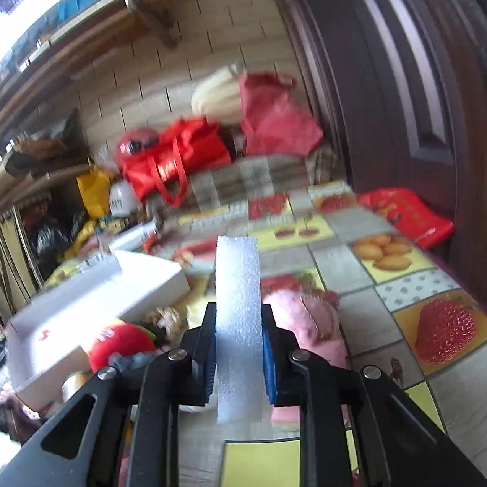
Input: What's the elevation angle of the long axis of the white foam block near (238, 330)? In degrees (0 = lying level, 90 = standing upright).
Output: 40 deg.
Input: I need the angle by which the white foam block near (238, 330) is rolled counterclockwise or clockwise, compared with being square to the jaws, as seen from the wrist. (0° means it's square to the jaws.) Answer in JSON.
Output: {"direction": "CCW", "degrees": 2}
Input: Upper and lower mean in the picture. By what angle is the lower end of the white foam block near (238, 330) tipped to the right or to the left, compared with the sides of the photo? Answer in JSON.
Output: {"direction": "right", "degrees": 2}
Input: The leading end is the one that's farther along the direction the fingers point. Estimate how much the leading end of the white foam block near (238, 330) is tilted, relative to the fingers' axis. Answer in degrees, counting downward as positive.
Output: -51
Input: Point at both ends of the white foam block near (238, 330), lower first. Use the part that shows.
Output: (241, 422) and (235, 236)
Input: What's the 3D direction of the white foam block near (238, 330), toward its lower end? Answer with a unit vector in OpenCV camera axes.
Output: x=0.04, y=0.90, z=-0.43
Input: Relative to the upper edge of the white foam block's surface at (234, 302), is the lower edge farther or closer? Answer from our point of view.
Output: Closer.
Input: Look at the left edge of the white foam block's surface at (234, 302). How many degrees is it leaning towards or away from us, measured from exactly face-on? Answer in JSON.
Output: {"direction": "away", "degrees": 3}
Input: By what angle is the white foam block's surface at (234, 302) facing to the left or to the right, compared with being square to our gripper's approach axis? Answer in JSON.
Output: {"direction": "left", "degrees": 3}
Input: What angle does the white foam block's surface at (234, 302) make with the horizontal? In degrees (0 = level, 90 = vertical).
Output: 41 deg.
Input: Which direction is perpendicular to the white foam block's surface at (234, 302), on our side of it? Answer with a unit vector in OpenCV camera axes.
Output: x=-0.02, y=-0.46, z=-0.89
